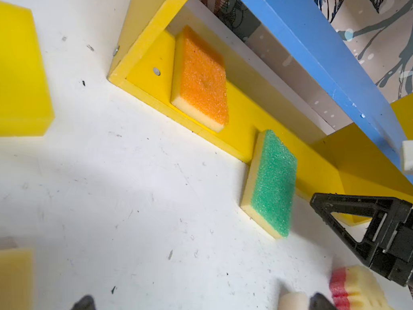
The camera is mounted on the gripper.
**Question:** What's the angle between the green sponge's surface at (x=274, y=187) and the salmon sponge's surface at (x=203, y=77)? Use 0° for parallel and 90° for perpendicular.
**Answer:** 8 deg

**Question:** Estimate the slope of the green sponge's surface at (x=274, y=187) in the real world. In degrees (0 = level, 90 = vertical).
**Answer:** 9 deg

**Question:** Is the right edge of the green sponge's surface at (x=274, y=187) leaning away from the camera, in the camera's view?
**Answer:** Yes

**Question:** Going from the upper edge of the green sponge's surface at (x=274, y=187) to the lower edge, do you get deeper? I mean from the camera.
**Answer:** No

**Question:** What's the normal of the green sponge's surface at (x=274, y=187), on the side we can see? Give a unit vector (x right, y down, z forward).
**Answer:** [0.66, -0.29, -0.69]

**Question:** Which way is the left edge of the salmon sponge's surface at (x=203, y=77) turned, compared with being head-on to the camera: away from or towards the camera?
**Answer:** Towards

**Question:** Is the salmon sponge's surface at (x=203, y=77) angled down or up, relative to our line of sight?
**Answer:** Up

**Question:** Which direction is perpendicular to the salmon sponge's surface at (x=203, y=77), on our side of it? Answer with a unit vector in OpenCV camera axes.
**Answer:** [0.66, -0.41, -0.63]

